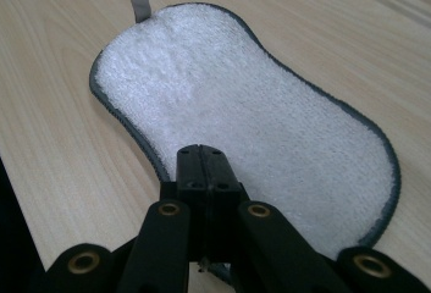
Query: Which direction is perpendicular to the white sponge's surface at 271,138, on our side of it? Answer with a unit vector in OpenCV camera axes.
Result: (-0.03, -0.34, -0.94)
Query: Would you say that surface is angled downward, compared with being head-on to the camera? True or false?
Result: false
